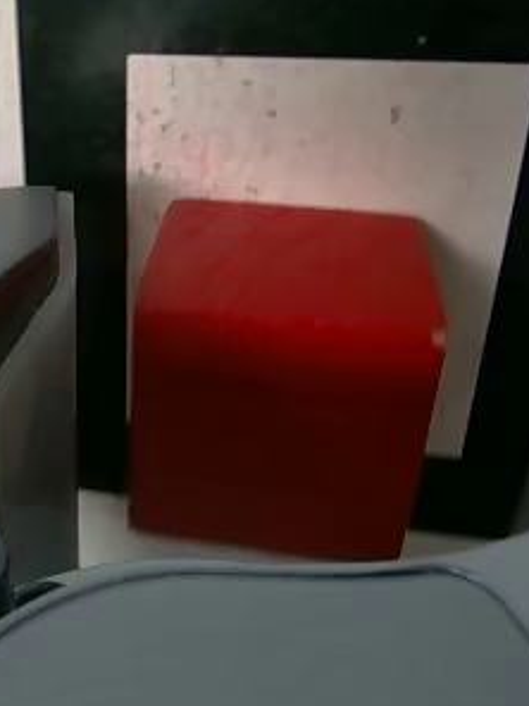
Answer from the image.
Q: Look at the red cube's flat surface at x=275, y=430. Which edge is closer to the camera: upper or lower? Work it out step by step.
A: Normal (right, down, forward): [-0.03, 0.46, -0.89]
Result: The upper edge
